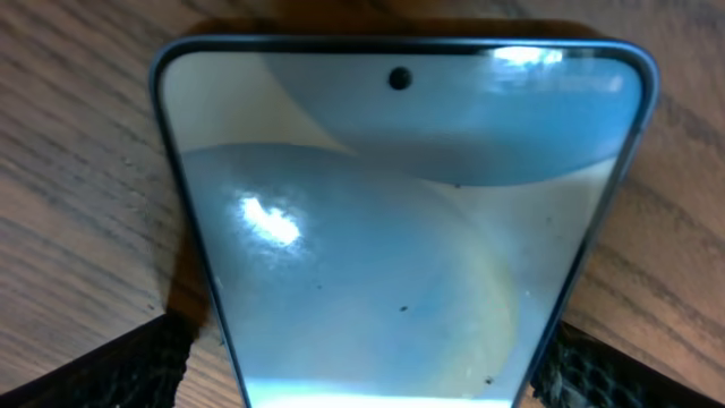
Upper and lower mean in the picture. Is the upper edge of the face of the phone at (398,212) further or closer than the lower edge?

closer

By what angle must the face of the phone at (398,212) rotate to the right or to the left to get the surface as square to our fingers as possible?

turn it right by 1 deg

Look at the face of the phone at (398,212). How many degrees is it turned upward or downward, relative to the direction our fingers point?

down by 4 deg

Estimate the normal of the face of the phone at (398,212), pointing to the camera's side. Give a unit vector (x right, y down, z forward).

x=-0.02, y=0.50, z=-0.87

